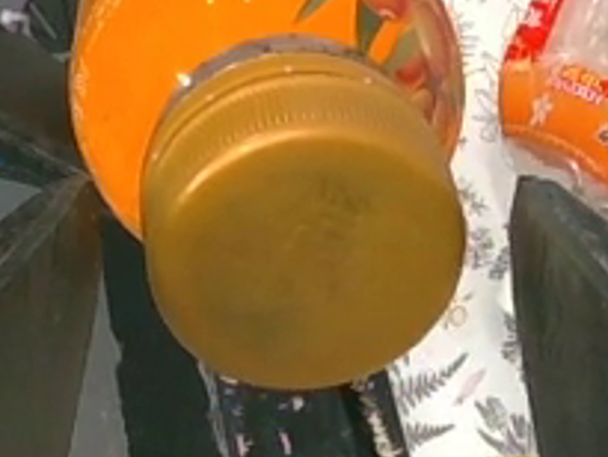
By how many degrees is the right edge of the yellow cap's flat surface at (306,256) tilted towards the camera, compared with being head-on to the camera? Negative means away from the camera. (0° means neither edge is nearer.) -5
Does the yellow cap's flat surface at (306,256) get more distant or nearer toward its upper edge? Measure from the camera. Nearer.
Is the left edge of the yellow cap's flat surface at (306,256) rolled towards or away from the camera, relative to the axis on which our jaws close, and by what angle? Towards by 5 deg.
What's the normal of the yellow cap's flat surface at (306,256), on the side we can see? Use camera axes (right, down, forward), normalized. x=0.07, y=0.51, z=-0.86
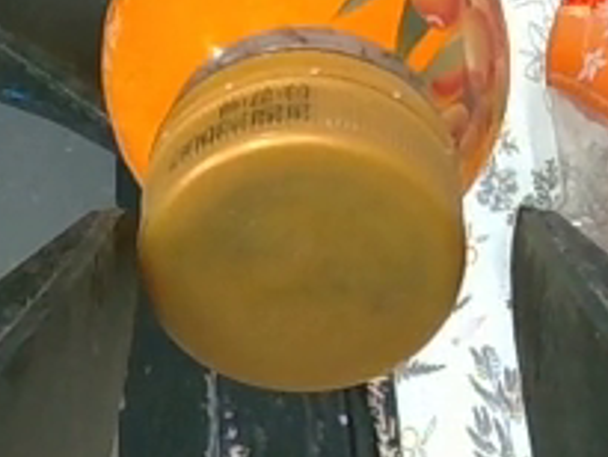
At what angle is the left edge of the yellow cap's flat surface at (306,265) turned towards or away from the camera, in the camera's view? Away by 2 deg.
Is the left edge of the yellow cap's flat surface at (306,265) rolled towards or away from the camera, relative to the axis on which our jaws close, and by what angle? 0 deg.
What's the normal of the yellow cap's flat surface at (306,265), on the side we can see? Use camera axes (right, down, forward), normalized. x=-0.03, y=0.55, z=-0.84
